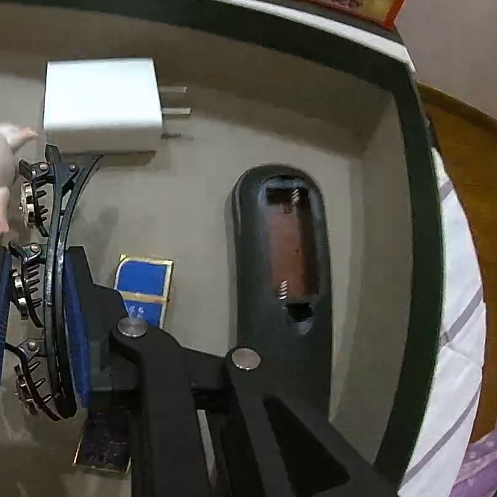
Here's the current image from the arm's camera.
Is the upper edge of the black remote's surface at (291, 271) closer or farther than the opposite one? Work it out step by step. Normal (right, down, forward): x=0.30, y=-0.27, z=-0.92
Result: farther
